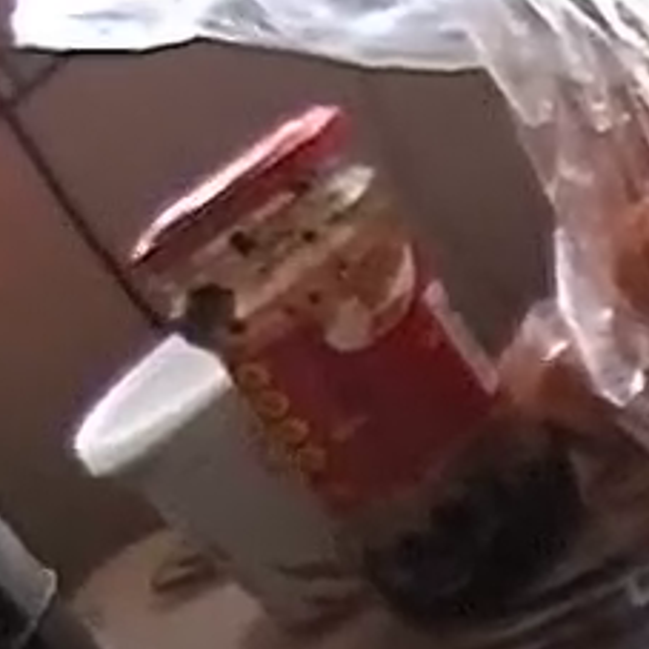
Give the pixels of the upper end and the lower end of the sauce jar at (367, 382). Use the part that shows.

(222, 164) and (519, 599)

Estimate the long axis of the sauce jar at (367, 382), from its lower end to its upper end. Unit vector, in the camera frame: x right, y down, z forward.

(-0.57, -0.80, -0.18)

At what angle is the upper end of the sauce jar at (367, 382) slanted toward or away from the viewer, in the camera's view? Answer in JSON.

{"direction": "toward", "degrees": 13}

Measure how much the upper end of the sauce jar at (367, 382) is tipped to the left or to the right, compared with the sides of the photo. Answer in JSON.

{"direction": "left", "degrees": 34}

